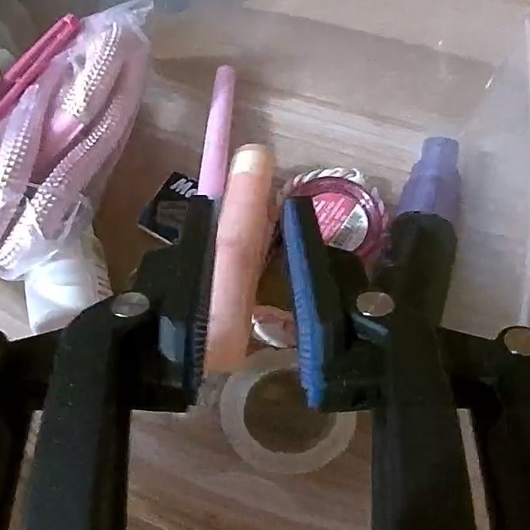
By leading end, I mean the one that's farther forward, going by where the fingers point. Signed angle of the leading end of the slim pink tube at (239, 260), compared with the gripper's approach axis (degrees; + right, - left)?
6
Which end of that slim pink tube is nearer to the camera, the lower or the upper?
the lower end
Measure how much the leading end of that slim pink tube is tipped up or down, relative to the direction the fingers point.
22° up
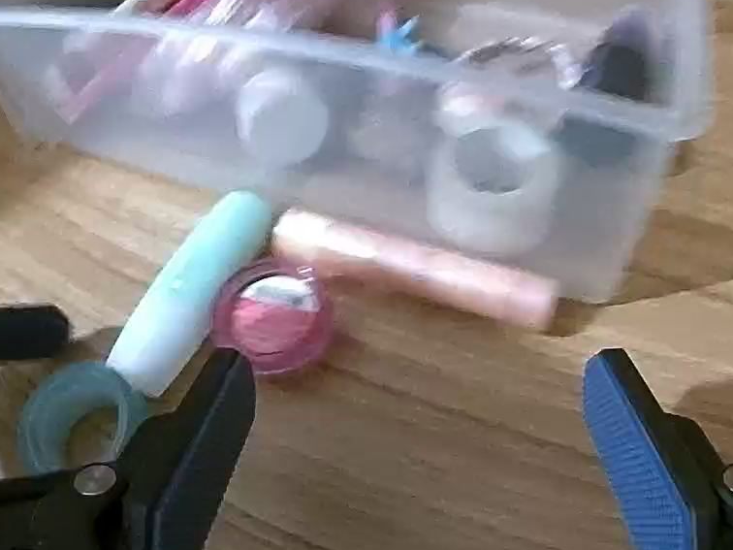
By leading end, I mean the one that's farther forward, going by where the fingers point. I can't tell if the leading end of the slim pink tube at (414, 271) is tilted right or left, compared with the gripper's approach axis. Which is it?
left
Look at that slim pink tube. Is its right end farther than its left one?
no
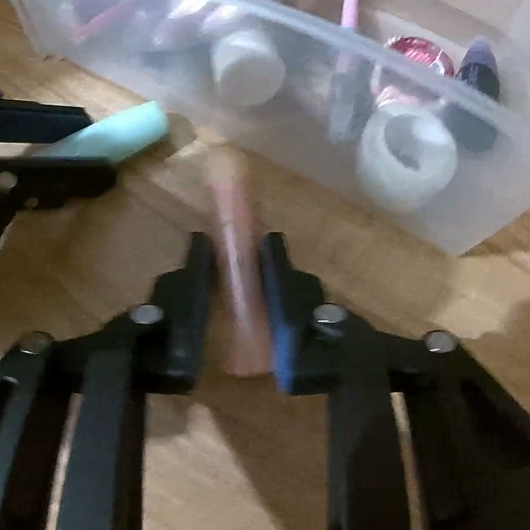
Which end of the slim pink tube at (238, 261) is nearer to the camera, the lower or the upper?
the lower end
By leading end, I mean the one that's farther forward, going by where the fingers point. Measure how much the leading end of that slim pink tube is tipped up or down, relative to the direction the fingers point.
39° up
